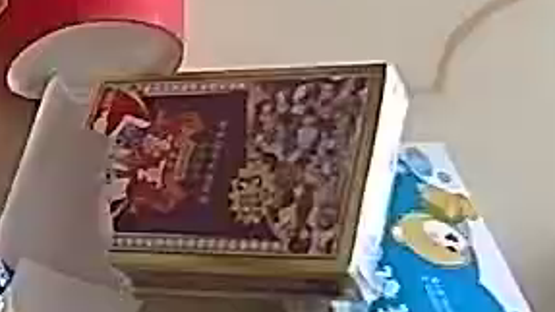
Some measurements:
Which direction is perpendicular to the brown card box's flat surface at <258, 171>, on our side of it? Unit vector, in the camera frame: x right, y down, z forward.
(-0.34, -0.52, -0.79)
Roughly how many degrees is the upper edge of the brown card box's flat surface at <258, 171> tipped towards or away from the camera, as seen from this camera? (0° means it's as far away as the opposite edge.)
33° away from the camera.
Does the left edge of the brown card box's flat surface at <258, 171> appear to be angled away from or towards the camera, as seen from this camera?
Away from the camera.
